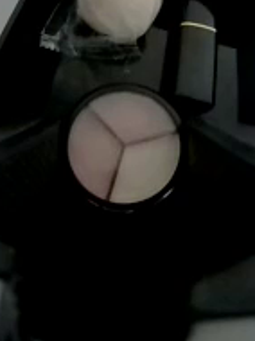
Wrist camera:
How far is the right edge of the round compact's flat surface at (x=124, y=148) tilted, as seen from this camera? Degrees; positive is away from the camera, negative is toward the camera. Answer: 5
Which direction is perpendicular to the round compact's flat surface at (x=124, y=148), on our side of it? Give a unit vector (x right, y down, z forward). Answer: x=0.10, y=0.00, z=-1.00
